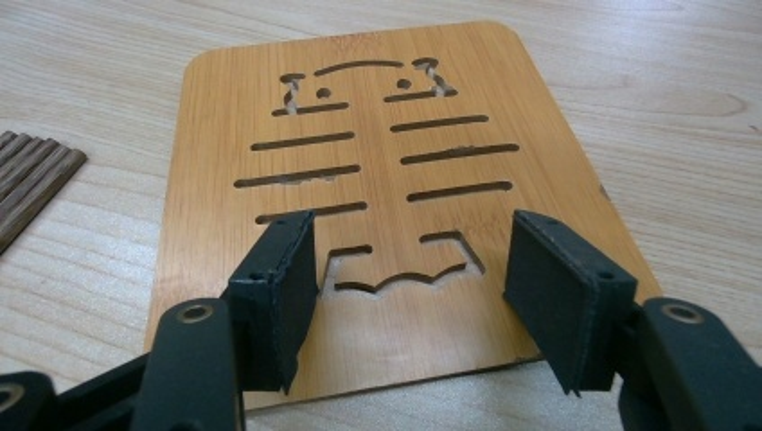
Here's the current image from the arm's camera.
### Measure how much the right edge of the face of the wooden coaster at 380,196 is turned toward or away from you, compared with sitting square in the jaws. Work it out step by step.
Normal (right, down, forward): x=0.00, y=-0.51, z=-0.86
Line between the fingertips: x=1.00, y=0.01, z=0.01
Result: 1° toward

